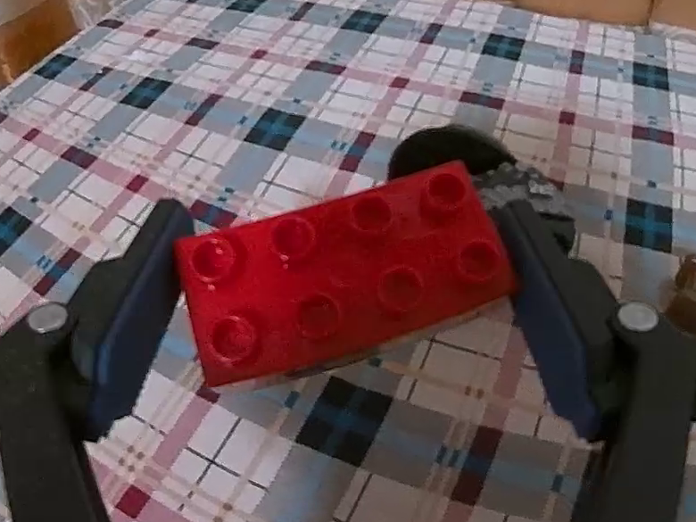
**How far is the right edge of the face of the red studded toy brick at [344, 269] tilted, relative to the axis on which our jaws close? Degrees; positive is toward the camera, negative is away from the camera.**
1

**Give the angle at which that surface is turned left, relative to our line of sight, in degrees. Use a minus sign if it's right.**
0

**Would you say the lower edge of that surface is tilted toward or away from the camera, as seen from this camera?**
Toward the camera.

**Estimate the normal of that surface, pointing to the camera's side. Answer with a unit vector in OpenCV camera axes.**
x=0.01, y=-0.33, z=-0.94

